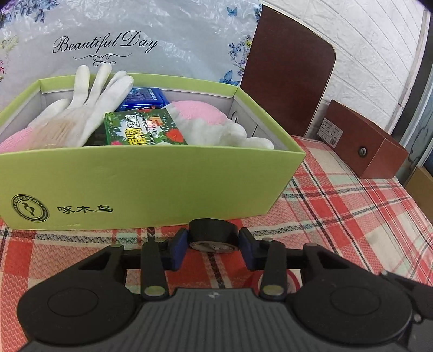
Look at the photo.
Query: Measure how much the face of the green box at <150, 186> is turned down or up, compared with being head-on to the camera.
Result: 46° down
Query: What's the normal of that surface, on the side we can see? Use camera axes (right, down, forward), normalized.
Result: [0.30, 0.69, -0.66]
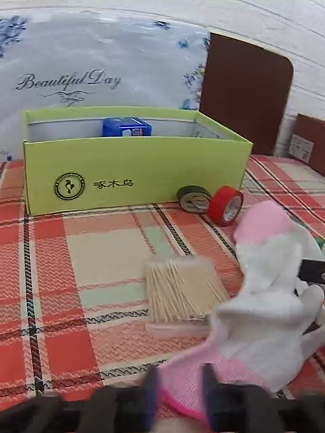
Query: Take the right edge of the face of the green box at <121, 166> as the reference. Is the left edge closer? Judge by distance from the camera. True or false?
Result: true
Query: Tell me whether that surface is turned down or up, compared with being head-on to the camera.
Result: down
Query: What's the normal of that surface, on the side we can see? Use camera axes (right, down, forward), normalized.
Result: [0.37, 0.52, -0.77]
